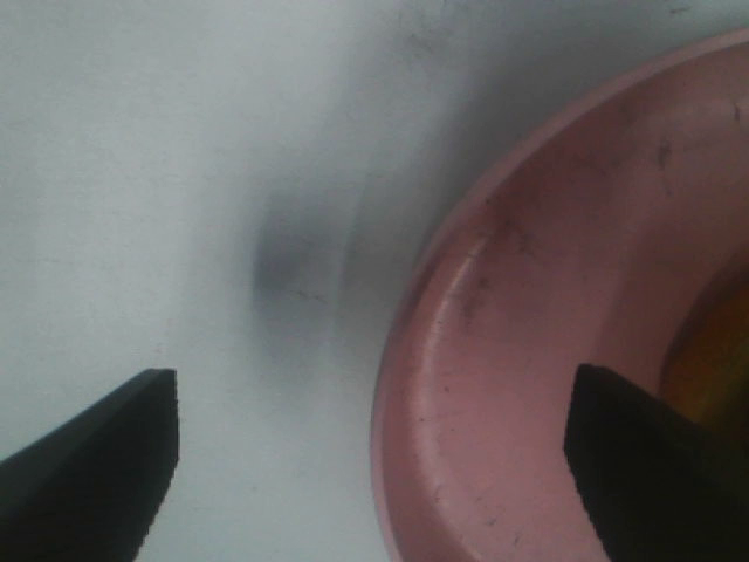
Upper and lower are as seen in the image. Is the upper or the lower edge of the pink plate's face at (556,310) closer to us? The upper edge
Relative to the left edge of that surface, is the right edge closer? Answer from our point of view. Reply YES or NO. NO
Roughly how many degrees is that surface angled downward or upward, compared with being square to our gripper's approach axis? 4 degrees upward
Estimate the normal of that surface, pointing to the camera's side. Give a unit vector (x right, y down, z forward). (0.10, 0.33, -0.94)
